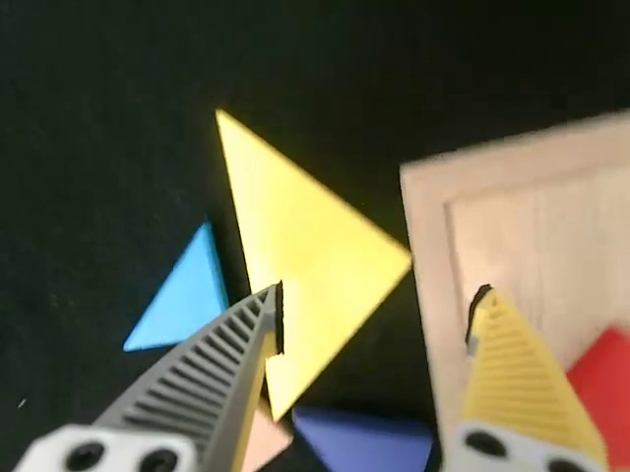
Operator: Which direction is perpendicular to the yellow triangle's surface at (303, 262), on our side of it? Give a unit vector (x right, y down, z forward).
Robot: [0.03, 0.27, -0.96]
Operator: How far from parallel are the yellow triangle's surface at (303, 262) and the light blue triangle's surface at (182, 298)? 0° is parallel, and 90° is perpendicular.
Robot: 4°.
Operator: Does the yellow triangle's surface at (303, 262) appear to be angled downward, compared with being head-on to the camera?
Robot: Yes.
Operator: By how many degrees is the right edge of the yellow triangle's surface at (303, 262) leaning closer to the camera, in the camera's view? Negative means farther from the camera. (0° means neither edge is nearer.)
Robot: 0
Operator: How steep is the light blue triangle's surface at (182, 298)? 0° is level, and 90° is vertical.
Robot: 2°.
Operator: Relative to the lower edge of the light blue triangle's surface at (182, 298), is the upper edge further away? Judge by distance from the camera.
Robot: No.
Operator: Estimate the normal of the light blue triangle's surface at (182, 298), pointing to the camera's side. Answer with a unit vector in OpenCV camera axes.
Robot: [-0.03, 0.27, -0.96]
